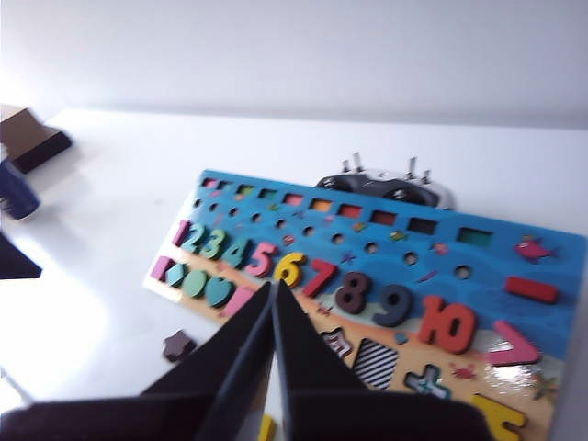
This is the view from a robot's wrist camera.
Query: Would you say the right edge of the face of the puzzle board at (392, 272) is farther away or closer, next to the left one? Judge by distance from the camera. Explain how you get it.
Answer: Normal (right, down, forward): x=-0.50, y=-0.43, z=-0.75
Result: Closer
